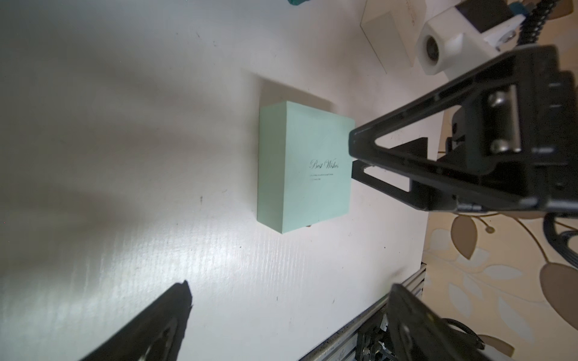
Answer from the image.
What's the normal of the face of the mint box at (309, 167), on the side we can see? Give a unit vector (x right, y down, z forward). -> [0.63, 0.12, -0.77]
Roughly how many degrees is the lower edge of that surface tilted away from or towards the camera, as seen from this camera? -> 6° away
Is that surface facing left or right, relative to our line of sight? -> right
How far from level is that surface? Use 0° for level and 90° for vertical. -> 3°
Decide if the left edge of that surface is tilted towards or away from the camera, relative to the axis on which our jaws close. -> towards
